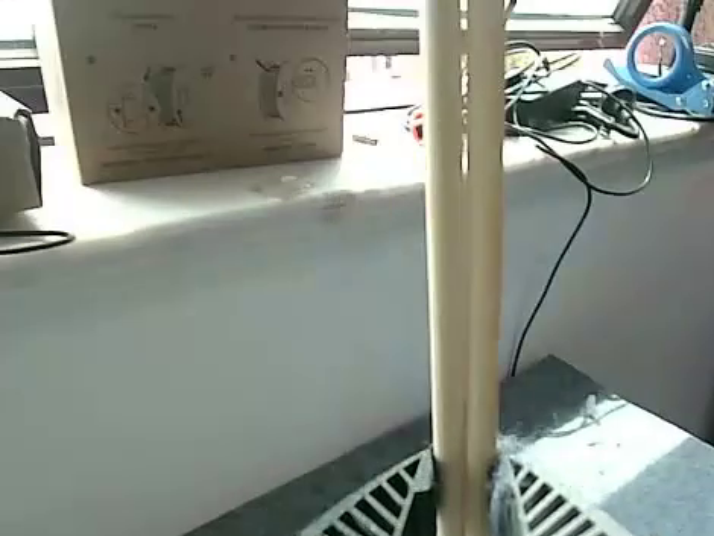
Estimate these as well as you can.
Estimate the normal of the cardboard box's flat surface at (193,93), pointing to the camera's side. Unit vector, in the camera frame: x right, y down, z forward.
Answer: (0.57, 0.37, -0.74)
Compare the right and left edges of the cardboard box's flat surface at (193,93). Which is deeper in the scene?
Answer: right
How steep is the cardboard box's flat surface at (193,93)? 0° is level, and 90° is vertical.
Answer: 87 degrees
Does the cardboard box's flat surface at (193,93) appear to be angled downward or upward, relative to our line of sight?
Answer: down
